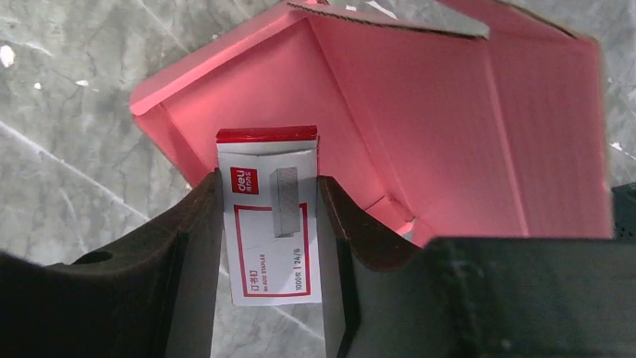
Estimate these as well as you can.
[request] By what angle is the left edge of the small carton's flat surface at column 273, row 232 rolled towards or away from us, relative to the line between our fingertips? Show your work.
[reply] Normal (right, down, forward): x=0.08, y=0.44, z=-0.89
Line between the fingertips: x=1.00, y=0.00, z=0.06
Result: 1 degree towards us
